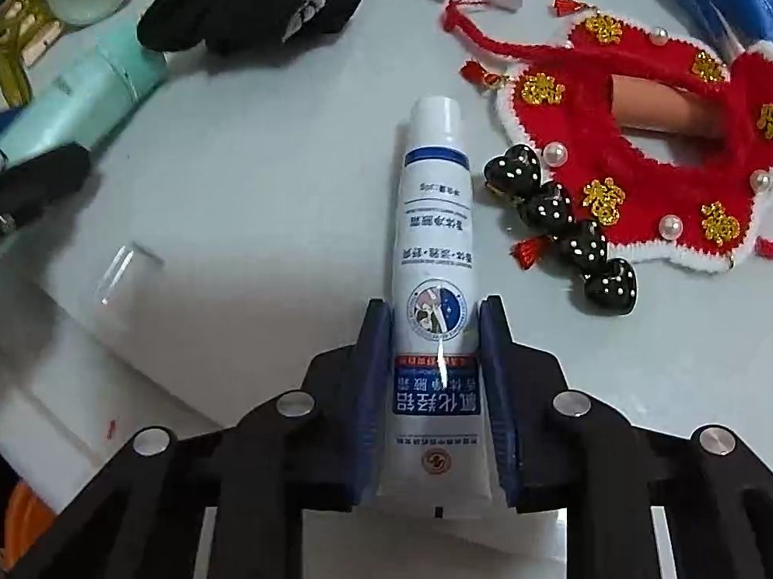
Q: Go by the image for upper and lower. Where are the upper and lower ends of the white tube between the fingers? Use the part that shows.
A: (439, 95) and (430, 519)
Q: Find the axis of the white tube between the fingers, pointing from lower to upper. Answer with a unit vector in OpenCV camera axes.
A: x=0.06, y=-0.96, z=0.27
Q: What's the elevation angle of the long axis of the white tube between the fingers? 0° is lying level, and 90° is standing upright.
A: 5°.
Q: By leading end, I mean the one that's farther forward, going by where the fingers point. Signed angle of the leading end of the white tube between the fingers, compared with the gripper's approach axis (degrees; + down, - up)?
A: -48
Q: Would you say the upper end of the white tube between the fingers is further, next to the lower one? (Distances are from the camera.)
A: Yes.
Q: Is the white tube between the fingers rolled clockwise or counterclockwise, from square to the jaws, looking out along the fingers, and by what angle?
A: 1° clockwise.
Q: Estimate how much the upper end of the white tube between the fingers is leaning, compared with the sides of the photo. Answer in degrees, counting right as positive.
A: 1
